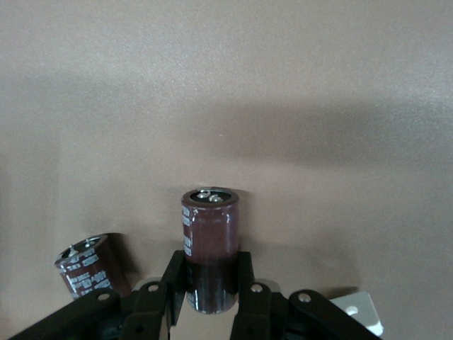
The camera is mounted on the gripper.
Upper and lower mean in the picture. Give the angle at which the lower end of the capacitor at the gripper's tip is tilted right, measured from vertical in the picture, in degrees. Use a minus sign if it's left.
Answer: 1
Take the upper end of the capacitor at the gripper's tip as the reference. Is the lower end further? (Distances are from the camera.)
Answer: Yes.
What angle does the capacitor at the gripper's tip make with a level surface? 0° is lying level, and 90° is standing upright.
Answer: 4°.
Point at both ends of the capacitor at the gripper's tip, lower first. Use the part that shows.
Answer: (212,313) and (210,187)
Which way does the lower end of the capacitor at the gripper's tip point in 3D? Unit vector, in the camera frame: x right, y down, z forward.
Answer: [0.00, 0.98, 0.18]
